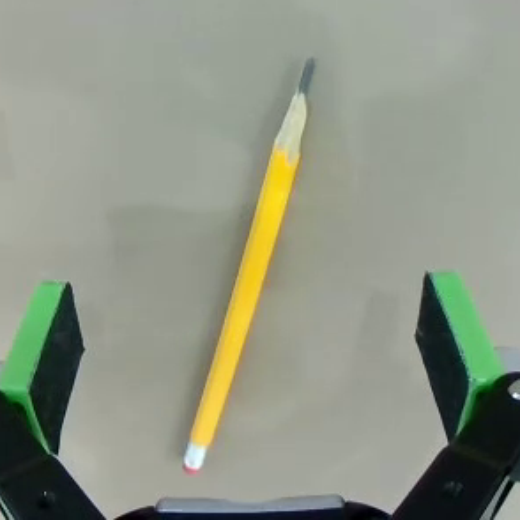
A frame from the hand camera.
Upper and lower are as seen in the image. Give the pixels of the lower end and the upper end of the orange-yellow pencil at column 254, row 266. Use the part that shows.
column 192, row 472 and column 311, row 59
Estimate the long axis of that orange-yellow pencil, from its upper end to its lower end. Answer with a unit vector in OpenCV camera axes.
[-0.23, 0.82, 0.52]
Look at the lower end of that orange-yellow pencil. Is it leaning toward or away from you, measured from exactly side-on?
Away
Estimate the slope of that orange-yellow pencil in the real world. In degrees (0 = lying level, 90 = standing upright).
0°
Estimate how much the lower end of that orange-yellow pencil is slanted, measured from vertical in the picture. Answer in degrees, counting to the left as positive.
16
